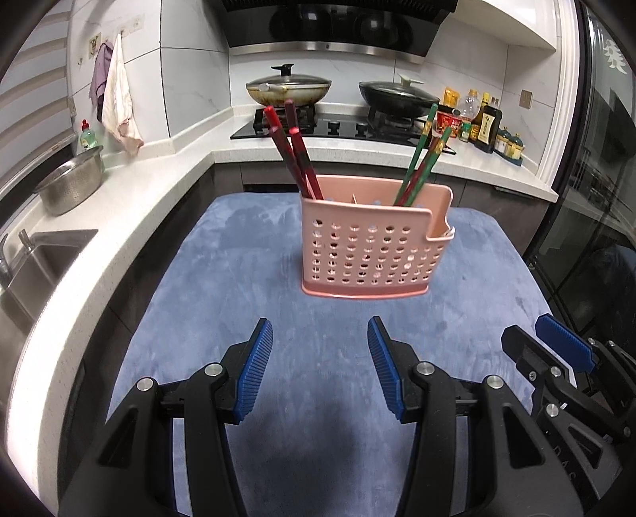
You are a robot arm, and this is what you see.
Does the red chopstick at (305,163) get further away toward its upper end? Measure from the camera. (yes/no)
no

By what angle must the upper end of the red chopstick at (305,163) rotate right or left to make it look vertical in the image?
turn it right by 22°

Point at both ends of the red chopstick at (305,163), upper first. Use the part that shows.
(291,128) and (320,200)

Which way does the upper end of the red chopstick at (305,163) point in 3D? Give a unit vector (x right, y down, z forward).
[-0.24, -0.41, -0.88]

